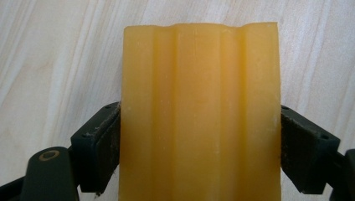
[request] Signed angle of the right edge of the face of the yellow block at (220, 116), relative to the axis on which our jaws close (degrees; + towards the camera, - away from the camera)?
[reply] -2
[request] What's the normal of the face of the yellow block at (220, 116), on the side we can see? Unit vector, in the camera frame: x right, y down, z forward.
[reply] (0.04, -0.01, -1.00)
